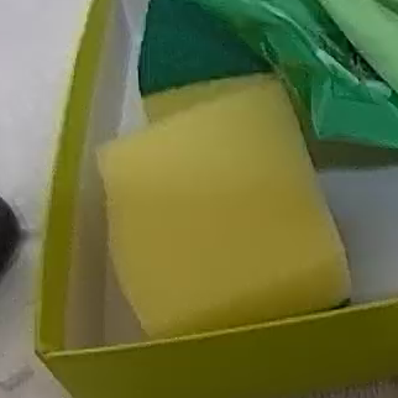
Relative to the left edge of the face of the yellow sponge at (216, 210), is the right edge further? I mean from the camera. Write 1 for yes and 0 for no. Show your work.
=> Normal (right, down, forward): x=-0.28, y=-0.62, z=-0.73
Result: 0
